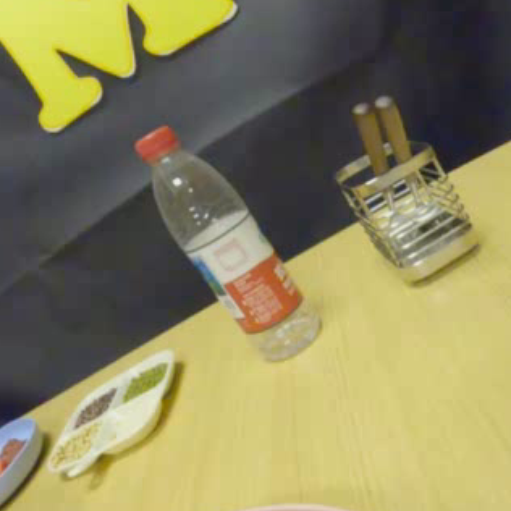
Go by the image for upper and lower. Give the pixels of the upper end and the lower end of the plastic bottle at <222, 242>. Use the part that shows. <151, 131> and <296, 353>
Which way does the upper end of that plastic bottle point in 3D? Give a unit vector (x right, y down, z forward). [-0.49, -0.86, -0.12]
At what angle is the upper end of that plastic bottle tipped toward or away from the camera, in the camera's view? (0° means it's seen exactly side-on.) toward by 4 degrees
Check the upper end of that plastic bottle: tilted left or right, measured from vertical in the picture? left
